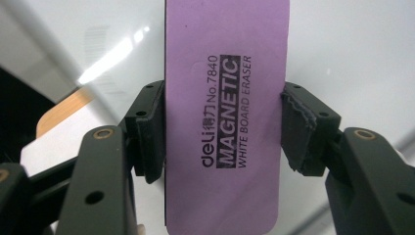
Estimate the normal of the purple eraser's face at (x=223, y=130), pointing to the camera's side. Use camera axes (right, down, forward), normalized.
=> (0.12, 0.10, -0.99)
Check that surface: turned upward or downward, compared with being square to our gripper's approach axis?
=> Up
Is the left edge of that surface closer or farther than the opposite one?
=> Closer
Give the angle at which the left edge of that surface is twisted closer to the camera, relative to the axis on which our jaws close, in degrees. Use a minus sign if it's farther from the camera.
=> 7
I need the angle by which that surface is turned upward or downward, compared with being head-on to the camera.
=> 9 degrees down
